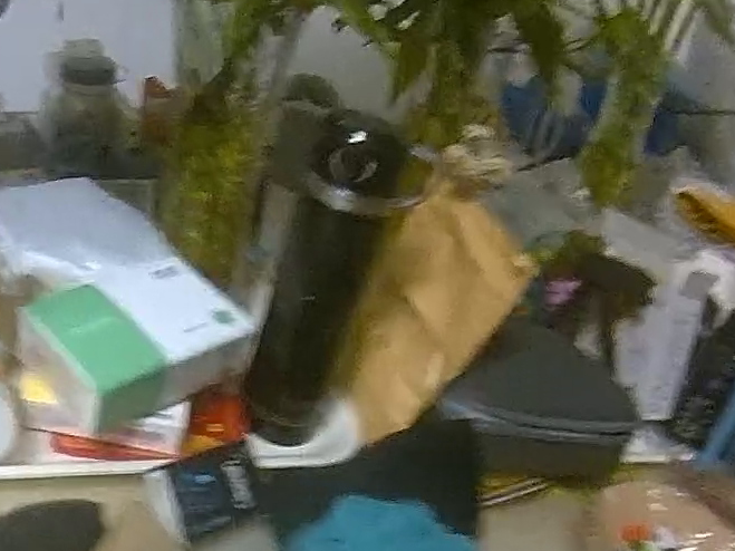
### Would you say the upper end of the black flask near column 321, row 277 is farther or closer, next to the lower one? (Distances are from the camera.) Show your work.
Ends: upper column 368, row 115; lower column 266, row 439
Axis, lower to upper (right, down, forward): [0.32, -0.85, -0.41]
Result: closer

